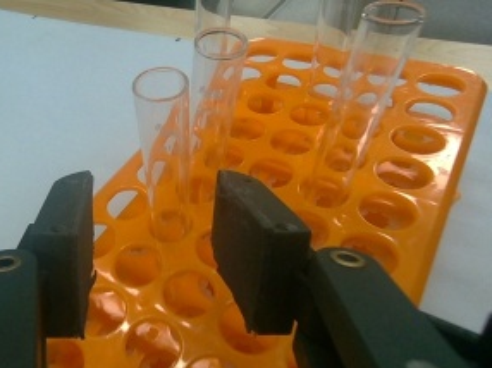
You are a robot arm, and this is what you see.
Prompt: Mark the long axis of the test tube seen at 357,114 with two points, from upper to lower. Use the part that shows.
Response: 400,3 and 322,207

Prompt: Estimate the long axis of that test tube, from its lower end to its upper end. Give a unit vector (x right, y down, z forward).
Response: [0.04, -0.61, -0.79]

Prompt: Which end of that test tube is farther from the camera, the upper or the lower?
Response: lower

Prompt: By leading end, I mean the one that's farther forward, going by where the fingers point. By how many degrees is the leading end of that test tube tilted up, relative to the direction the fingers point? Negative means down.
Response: -52

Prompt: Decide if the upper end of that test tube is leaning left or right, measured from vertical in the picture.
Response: right

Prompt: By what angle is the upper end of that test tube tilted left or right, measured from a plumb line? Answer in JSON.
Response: {"direction": "none", "degrees": 0}

